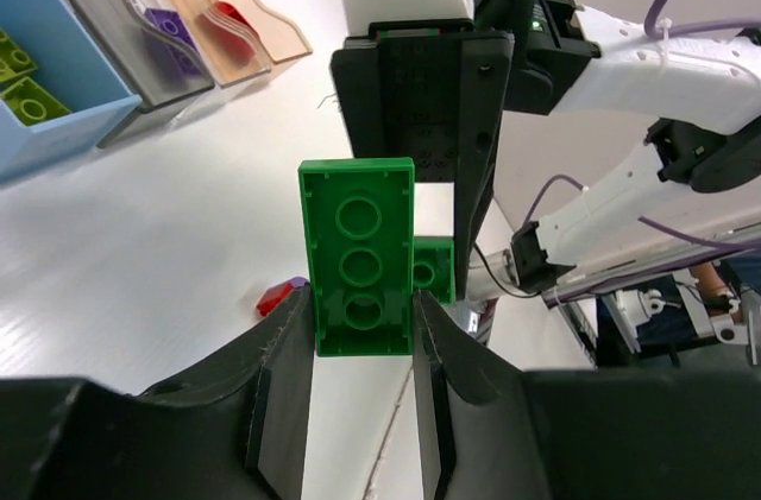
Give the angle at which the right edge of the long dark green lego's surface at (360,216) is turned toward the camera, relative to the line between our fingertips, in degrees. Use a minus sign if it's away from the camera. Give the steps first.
Normal (right, down, forward): x=0.02, y=0.43, z=-0.90
Line between the fingertips: x=1.00, y=-0.01, z=-0.01
Result: -1

